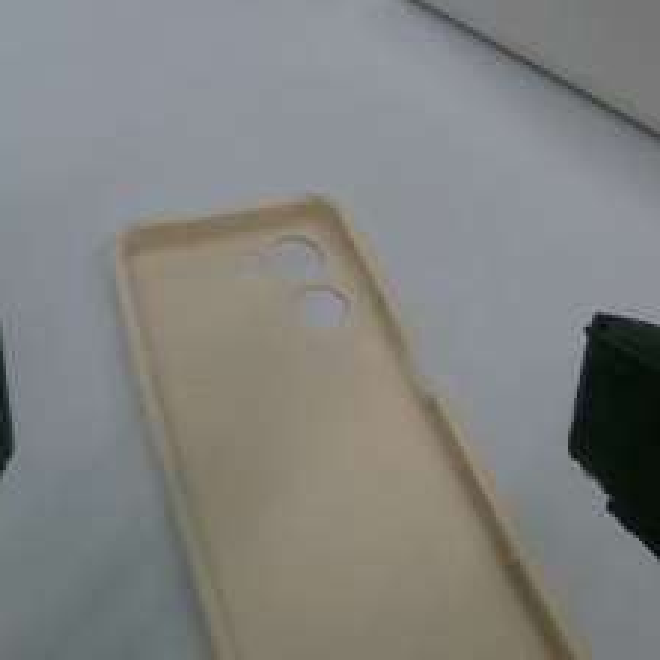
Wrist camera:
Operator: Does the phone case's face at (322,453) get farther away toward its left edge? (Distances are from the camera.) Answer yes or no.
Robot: No.
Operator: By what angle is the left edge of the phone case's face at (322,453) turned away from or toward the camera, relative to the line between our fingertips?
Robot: Toward by 7°.
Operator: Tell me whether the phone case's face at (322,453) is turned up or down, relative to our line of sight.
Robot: Up.
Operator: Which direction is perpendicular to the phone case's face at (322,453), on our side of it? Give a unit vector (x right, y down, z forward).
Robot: x=0.26, y=-0.52, z=-0.81
